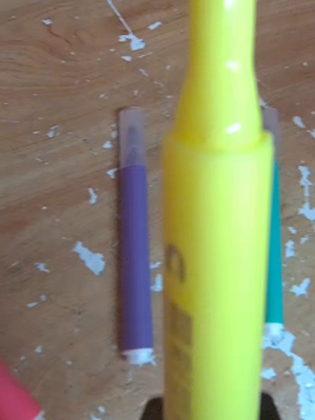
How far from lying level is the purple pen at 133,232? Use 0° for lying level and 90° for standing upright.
1 degree
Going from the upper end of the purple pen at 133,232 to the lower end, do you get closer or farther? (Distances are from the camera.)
closer
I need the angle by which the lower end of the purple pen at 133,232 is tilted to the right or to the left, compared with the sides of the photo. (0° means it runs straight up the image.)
2 degrees right
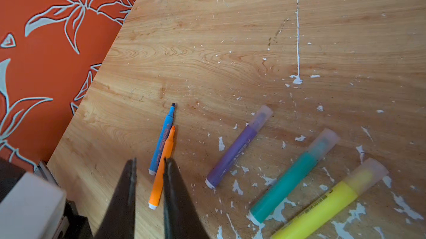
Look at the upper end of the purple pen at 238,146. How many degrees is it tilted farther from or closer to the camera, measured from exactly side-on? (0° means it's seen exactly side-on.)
1 degree closer
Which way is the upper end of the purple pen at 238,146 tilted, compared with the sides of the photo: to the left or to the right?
right
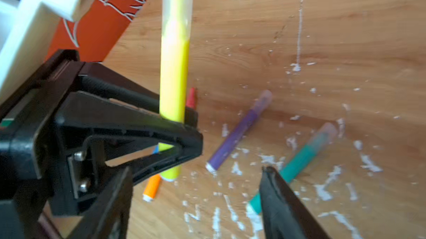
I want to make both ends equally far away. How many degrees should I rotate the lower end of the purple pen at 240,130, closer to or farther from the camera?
turn it 6 degrees farther from the camera
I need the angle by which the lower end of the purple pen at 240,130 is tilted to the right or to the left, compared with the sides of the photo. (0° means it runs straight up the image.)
38 degrees left
